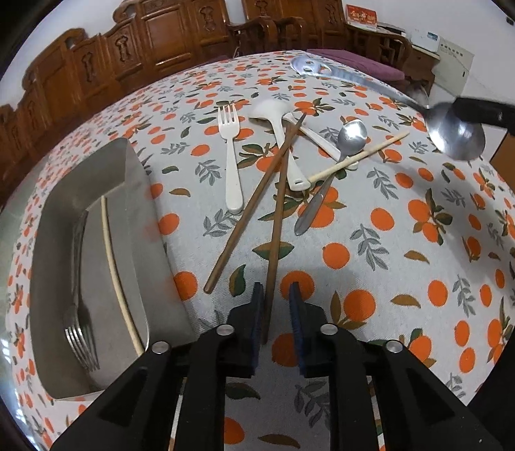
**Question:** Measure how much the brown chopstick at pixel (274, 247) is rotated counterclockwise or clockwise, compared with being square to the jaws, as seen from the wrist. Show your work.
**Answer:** Ends: upper (286, 149); lower (263, 344)
Axis, lower to upper (right, down, forward): x=0.14, y=-0.85, z=0.50
Fingers: x=0.08, y=-0.22, z=0.97
Result: 8 deg CW

